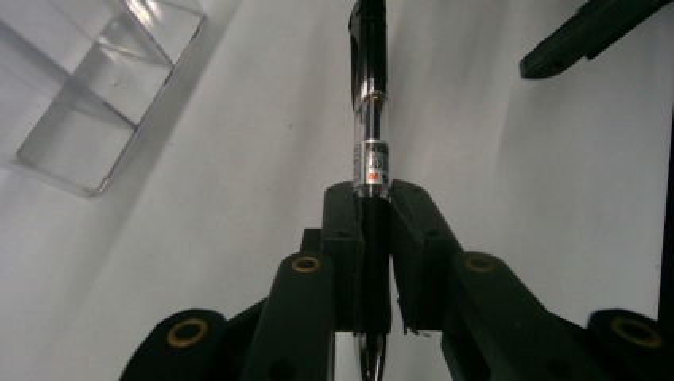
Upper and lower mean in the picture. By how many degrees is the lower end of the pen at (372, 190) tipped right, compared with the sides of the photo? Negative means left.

1

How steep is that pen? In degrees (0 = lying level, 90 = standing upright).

4 degrees

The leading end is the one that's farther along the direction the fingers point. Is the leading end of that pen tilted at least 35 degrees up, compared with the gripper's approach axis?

yes

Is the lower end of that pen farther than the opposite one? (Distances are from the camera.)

no

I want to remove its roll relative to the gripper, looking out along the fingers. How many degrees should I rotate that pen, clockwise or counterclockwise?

0 degrees

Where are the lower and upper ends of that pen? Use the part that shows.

(375, 380) and (368, 0)

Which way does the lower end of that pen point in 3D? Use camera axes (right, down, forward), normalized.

x=-0.01, y=0.97, z=-0.24

